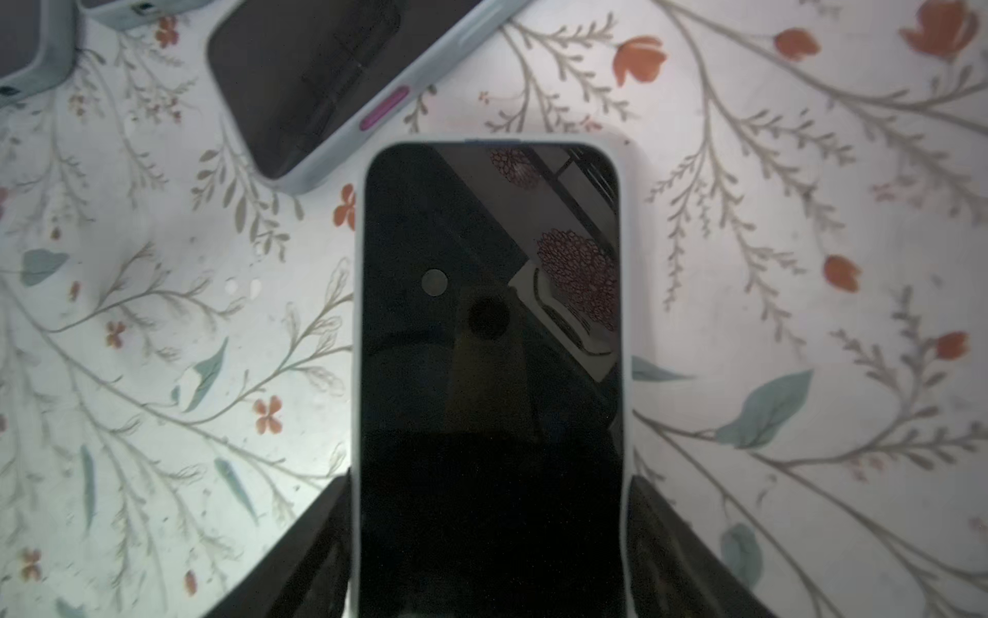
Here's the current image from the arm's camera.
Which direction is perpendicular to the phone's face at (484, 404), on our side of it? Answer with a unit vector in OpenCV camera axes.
[-0.01, -0.06, -1.00]
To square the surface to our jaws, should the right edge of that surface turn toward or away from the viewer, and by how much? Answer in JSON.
{"turn": "away", "degrees": 2}
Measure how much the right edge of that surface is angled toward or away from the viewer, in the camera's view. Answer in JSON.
{"direction": "toward", "degrees": 2}
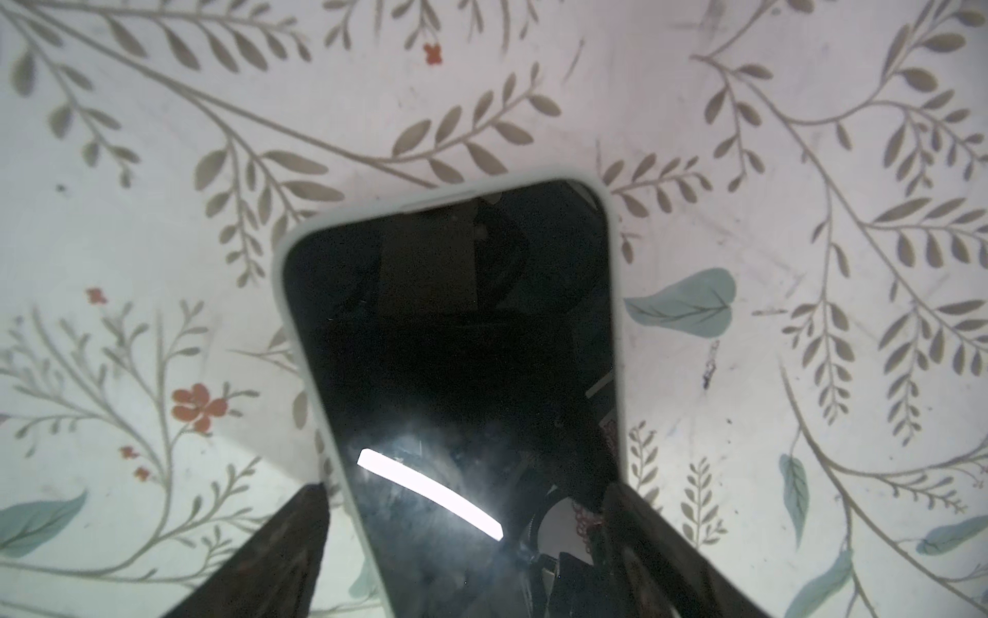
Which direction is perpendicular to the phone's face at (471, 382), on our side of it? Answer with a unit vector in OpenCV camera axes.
[0.14, 0.23, -0.96]
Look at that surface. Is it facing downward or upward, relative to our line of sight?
Down
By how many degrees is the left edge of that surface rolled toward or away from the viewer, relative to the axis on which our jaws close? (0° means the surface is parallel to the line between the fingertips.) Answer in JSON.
{"direction": "toward", "degrees": 3}
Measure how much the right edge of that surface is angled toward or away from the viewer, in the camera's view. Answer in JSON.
{"direction": "away", "degrees": 5}
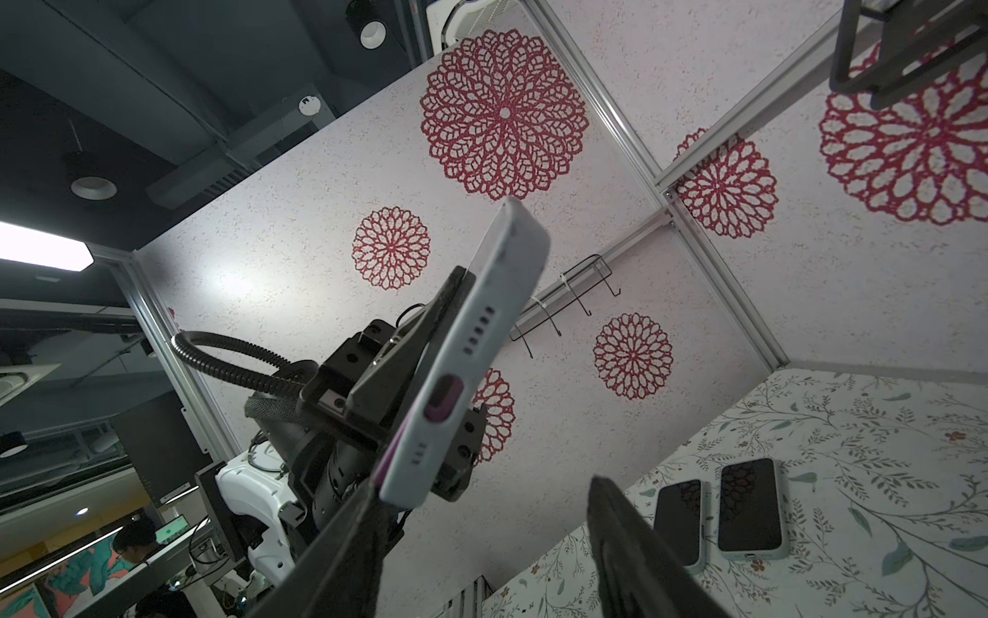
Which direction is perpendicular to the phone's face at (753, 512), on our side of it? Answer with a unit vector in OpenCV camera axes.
[-0.57, -0.82, 0.04]
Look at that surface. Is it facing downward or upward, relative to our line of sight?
Up
